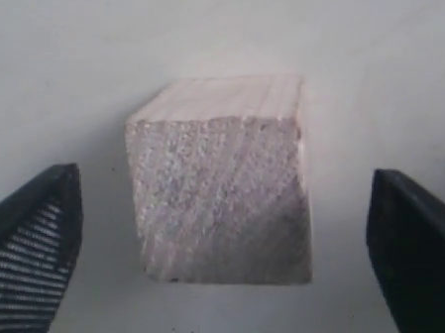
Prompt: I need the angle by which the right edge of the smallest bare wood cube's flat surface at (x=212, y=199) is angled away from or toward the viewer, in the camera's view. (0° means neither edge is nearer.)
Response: toward by 12°

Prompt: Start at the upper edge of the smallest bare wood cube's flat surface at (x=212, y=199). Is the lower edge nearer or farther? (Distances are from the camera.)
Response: farther

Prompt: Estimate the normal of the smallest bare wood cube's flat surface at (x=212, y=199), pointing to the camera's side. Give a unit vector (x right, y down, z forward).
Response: [-0.18, 0.36, -0.91]

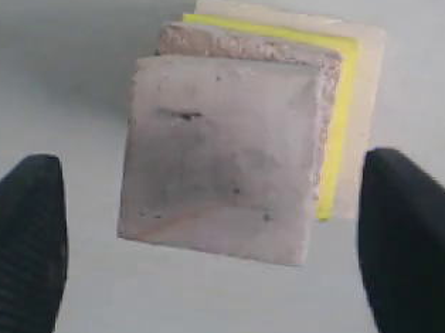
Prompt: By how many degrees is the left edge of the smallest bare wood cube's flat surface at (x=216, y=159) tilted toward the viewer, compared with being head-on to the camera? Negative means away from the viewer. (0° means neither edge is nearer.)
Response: -11

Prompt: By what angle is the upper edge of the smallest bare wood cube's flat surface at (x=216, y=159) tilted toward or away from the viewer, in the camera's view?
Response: toward by 13°

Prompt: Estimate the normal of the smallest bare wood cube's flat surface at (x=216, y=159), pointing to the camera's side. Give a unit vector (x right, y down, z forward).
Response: [-0.18, 0.23, -0.96]

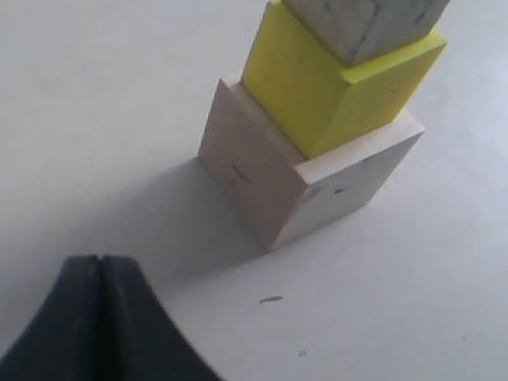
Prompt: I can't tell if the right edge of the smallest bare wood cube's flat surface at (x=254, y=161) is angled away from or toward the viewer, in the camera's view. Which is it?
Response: toward

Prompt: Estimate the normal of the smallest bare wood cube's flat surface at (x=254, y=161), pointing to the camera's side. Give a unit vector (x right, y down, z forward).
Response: [-0.79, 0.39, -0.47]

